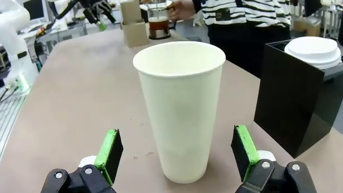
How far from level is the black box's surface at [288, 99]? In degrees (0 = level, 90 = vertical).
89°
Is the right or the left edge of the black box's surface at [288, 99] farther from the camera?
the left edge
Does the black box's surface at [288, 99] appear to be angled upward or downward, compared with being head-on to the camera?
downward
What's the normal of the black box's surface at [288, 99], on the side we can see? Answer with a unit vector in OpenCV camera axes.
x=-0.94, y=0.25, z=-0.24
